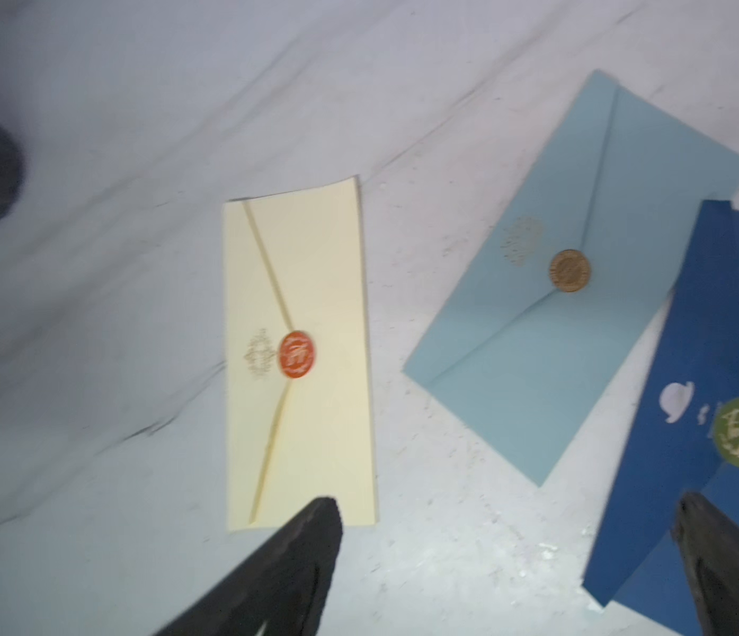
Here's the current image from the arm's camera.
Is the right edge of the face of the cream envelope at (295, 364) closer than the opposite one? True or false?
true
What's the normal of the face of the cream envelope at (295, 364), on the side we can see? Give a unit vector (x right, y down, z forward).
(-0.51, -0.08, -0.86)
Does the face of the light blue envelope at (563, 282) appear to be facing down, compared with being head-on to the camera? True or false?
false
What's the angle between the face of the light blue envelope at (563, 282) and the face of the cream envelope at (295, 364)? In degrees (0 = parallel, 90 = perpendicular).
0 degrees
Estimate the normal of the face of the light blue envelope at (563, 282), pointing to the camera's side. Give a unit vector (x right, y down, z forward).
(-0.51, -0.08, -0.86)
